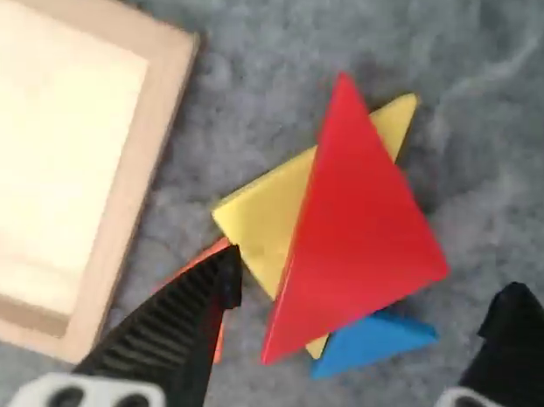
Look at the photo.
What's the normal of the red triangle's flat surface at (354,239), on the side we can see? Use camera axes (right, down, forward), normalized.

x=0.04, y=0.37, z=-0.93

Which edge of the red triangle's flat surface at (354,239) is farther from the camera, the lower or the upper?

Lower.

